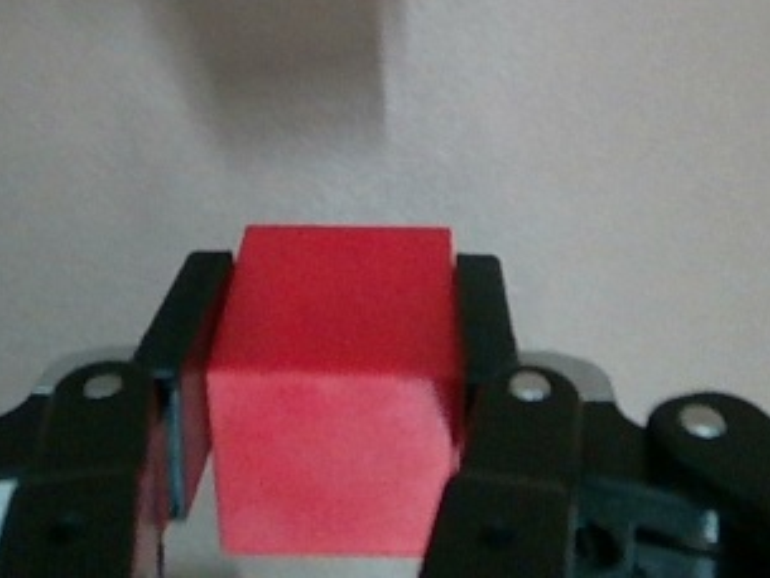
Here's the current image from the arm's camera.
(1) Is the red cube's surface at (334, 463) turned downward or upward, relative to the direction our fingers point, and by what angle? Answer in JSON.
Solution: {"direction": "down", "degrees": 12}
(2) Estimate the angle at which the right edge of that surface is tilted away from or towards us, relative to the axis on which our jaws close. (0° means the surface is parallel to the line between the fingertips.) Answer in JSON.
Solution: {"direction": "towards", "degrees": 3}
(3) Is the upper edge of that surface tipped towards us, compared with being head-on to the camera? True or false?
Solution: true
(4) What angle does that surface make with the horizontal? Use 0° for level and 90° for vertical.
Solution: 9 deg
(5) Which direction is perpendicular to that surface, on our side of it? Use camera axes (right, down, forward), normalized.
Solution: [-0.07, 0.56, -0.82]
